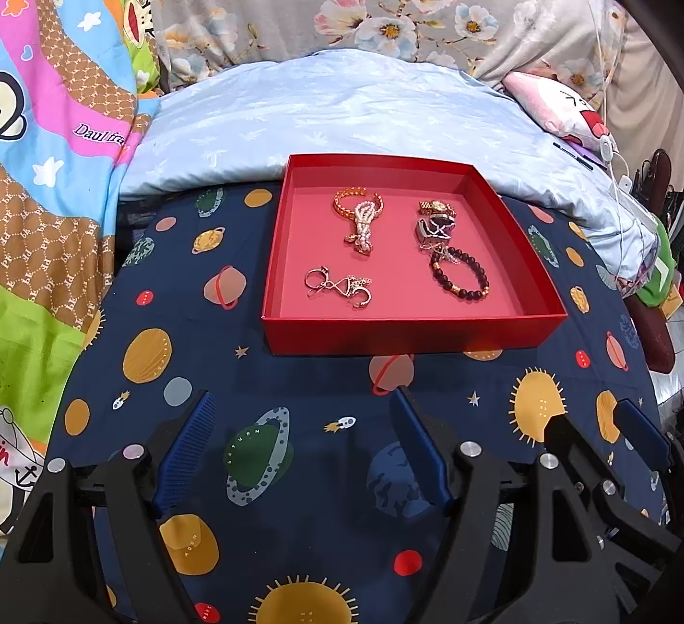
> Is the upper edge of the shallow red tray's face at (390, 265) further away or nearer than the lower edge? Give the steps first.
Normal (right, down, forward): [0.05, -0.57, -0.82]
Result: Further away
